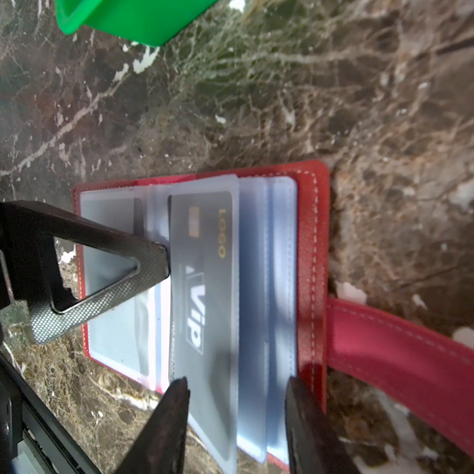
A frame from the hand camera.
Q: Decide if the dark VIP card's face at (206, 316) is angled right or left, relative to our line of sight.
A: Left
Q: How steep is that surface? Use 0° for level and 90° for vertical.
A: 10 degrees
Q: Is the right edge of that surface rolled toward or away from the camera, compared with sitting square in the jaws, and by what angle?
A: 46 degrees toward
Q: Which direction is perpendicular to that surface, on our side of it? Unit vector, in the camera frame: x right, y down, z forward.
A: x=-0.70, y=0.02, z=-0.71
